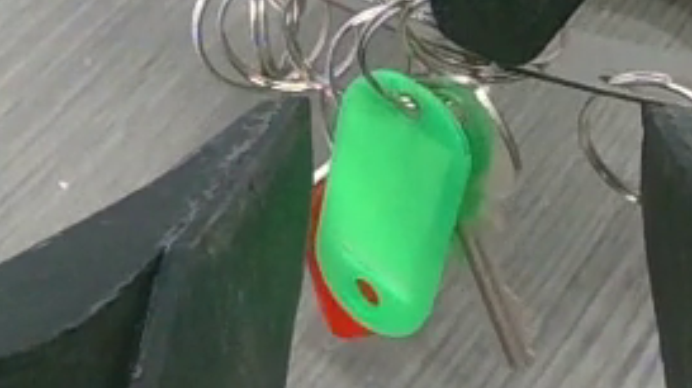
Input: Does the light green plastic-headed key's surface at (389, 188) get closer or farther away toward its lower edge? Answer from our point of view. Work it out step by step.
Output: Normal (right, down, forward): (-0.63, 0.29, -0.72)
Result: Farther away
